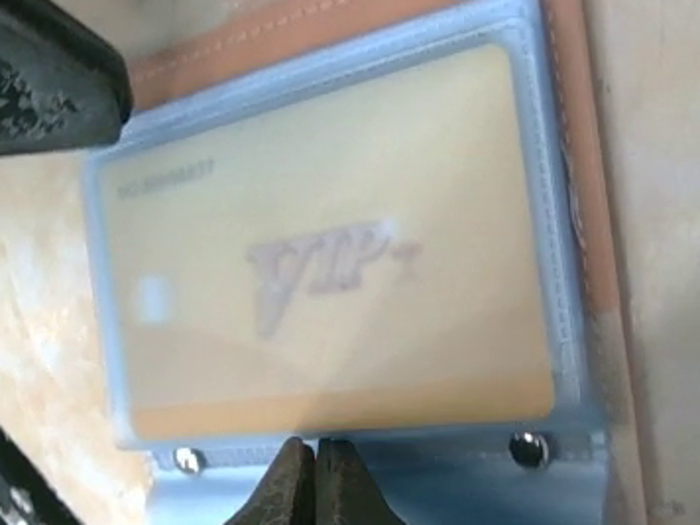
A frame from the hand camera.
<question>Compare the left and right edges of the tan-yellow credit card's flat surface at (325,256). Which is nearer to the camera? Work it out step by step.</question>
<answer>Normal (right, down, forward): x=-0.53, y=0.02, z=-0.85
Result: The right edge.</answer>
